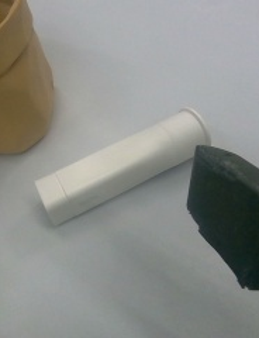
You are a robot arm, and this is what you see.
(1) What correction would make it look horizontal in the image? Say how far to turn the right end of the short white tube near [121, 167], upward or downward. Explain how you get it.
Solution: Ends: right [206, 126]; left [42, 205]
Result: turn it 26 deg downward
